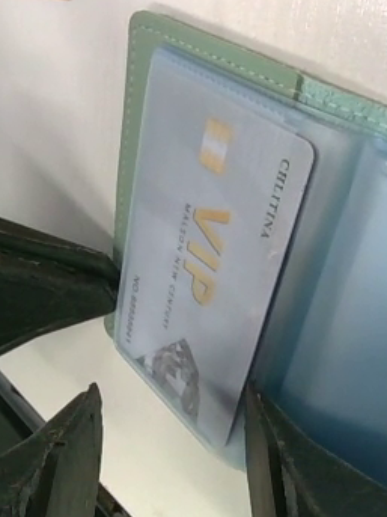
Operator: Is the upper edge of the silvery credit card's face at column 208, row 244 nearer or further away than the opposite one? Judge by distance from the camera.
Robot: Nearer.
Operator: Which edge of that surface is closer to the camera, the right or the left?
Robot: Right.
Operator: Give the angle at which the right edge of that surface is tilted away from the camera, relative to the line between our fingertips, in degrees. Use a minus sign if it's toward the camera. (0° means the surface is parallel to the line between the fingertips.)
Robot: -50
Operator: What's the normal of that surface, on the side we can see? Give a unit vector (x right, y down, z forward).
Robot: (-0.77, 0.17, -0.62)
